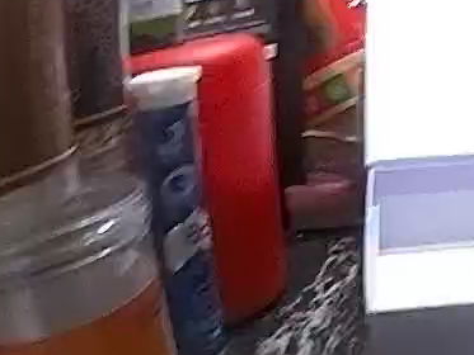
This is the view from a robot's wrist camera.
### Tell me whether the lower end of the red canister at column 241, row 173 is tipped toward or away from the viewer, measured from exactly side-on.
Away.

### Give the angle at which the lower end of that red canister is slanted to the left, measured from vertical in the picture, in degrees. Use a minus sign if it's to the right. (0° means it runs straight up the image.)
-5

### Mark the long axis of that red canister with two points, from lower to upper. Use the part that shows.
column 257, row 315 and column 233, row 32

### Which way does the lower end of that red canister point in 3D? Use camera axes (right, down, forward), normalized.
[0.13, 0.97, 0.21]

